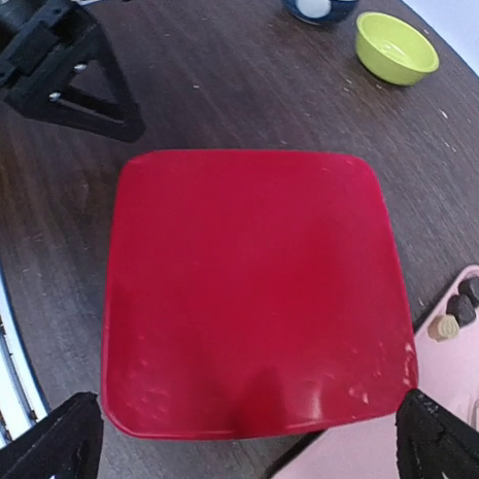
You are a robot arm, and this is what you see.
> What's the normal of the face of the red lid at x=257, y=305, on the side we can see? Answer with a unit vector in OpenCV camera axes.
[0.11, -0.40, -0.91]
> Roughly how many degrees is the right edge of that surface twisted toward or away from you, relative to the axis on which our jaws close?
Away by 8°.
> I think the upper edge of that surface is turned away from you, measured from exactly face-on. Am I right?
Yes.
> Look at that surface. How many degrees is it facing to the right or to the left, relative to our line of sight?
Right by 9°.
